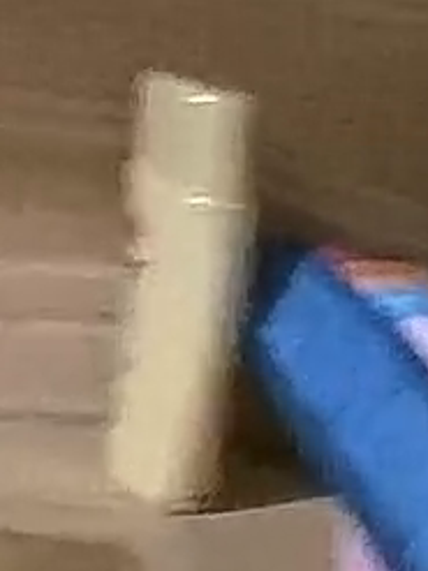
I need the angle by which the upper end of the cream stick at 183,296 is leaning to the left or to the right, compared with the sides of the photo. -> To the right by 6 degrees.
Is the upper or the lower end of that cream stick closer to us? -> The upper end.
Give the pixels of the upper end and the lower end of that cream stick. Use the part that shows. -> 198,79 and 155,513
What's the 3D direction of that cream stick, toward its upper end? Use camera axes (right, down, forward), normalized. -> (0.17, -0.95, -0.28)
